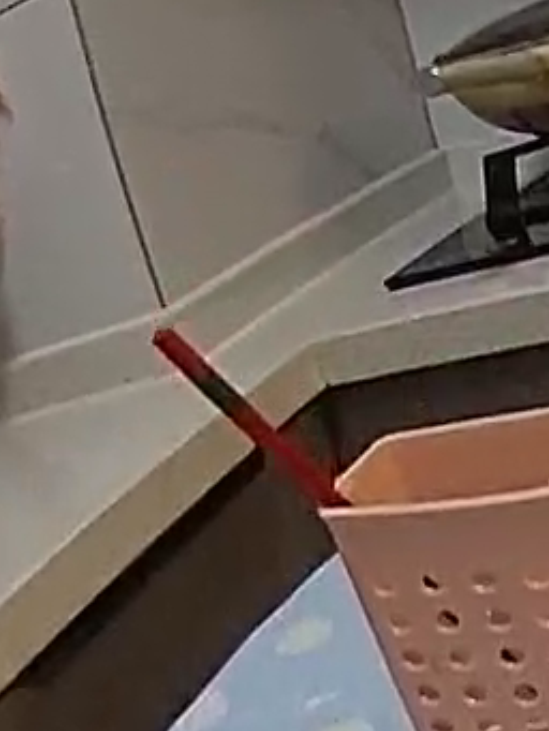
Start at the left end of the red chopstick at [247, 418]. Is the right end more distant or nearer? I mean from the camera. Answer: more distant
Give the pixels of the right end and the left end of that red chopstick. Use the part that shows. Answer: [340, 508] and [156, 327]
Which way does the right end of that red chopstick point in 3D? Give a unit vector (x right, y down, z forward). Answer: [0.70, 0.68, 0.23]
